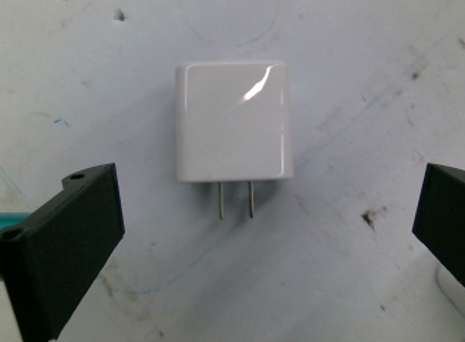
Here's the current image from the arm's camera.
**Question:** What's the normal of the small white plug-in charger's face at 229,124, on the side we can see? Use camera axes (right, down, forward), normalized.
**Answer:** (0.03, -0.02, -1.00)

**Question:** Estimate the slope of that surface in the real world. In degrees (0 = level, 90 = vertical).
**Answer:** 3°

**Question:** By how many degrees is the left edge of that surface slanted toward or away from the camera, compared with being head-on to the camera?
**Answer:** Toward by 1°

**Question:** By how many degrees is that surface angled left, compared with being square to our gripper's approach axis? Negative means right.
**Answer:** -3

